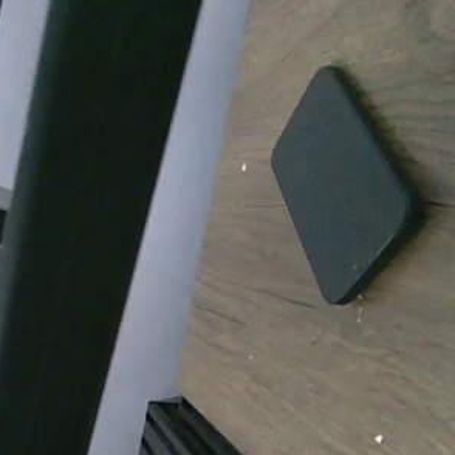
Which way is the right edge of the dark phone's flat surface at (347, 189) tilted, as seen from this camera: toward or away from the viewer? toward the viewer
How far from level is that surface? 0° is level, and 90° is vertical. 2°
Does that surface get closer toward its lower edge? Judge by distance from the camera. yes
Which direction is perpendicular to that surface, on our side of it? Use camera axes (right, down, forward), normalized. (-0.91, -0.15, -0.40)
